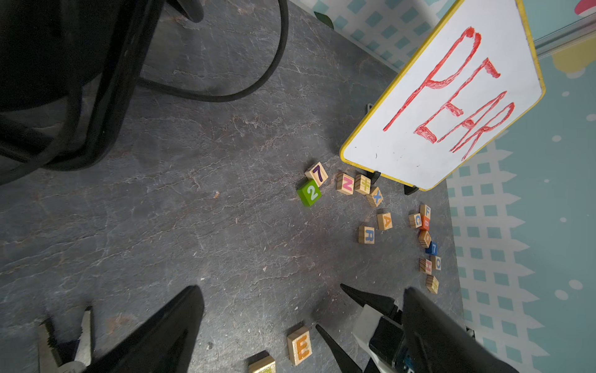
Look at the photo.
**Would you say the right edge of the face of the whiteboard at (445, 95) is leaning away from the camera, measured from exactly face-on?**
yes

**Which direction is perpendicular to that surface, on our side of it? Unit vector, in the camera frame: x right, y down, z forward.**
x=0.29, y=0.73, z=-0.62

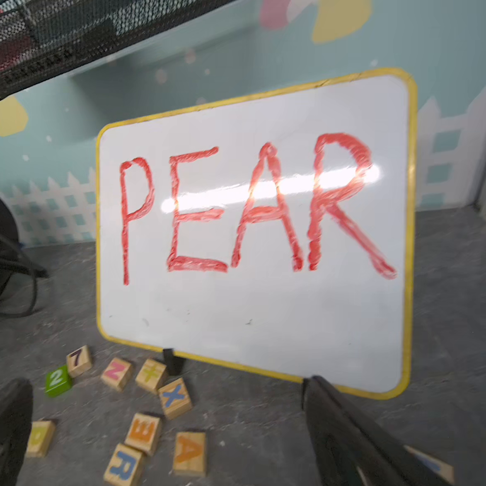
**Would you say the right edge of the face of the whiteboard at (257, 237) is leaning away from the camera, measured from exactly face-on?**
no

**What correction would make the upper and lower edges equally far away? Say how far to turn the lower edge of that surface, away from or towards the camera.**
turn it 1 degree towards the camera

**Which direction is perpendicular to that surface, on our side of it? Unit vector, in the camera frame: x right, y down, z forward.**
x=-0.20, y=0.03, z=-0.98

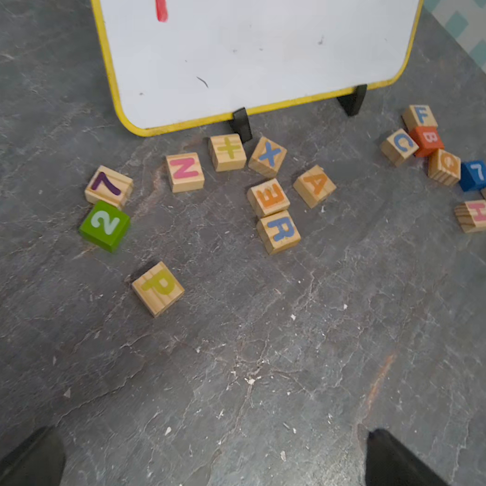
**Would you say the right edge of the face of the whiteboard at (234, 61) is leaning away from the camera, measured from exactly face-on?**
yes

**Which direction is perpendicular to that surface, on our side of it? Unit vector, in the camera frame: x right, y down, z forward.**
x=0.52, y=0.45, z=-0.72

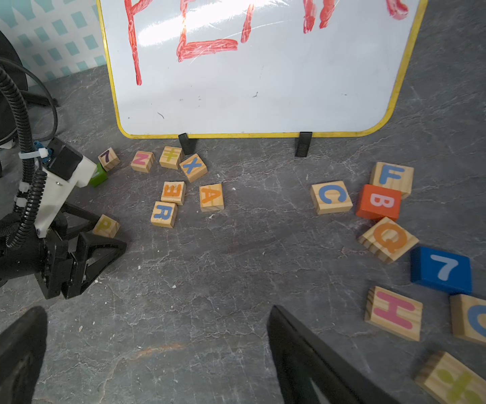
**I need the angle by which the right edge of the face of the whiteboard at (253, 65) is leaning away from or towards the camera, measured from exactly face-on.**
3 degrees towards

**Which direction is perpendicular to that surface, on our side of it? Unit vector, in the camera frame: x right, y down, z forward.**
x=-0.08, y=0.46, z=-0.89

